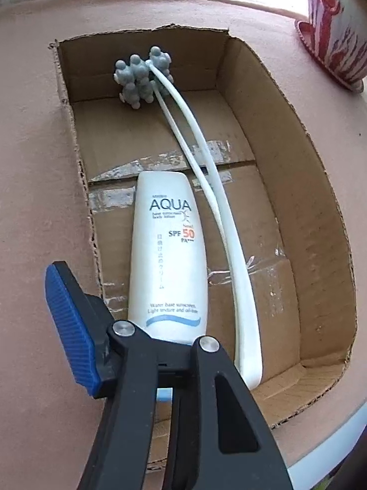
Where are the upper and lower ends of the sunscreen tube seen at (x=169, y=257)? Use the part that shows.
(x=159, y=168) and (x=169, y=346)

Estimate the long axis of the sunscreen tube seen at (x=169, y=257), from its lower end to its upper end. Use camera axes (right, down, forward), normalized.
[-0.12, -0.88, 0.46]

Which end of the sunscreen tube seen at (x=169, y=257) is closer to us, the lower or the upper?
lower

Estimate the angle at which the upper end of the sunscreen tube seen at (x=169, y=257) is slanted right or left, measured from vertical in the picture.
left by 3°

